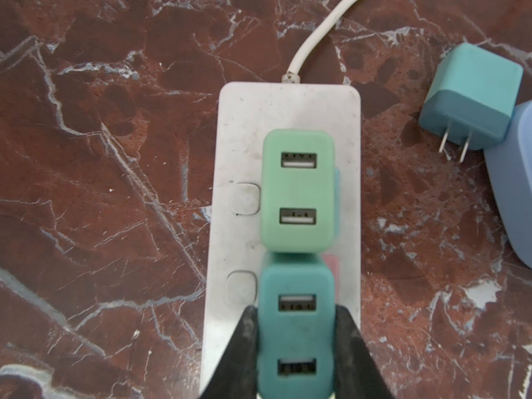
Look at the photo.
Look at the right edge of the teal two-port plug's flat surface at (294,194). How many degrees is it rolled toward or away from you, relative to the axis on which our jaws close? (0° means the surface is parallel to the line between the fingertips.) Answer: Away by 2 deg.
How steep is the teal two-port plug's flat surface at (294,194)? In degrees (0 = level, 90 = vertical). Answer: 3 deg.
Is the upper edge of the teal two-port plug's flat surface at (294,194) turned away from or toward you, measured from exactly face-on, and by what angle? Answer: Away by 3 deg.
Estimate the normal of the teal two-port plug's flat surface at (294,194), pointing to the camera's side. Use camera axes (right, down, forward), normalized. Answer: x=-0.06, y=-0.04, z=-1.00
